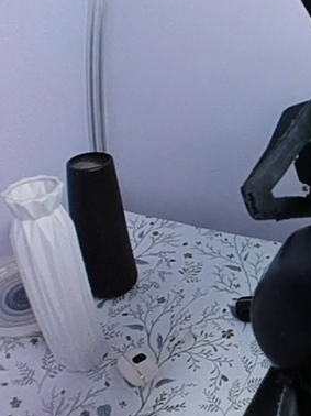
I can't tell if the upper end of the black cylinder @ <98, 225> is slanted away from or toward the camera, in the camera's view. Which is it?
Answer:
toward
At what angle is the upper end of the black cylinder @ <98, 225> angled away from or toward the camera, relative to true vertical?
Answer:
away by 3 degrees
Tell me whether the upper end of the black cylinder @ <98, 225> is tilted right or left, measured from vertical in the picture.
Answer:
left
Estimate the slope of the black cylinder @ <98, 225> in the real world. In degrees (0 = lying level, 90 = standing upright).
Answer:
86 degrees
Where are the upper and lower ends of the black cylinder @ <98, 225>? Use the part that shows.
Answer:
<85, 153> and <118, 296>
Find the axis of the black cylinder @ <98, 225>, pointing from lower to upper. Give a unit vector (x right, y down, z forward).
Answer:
[-0.13, -0.90, -0.41]
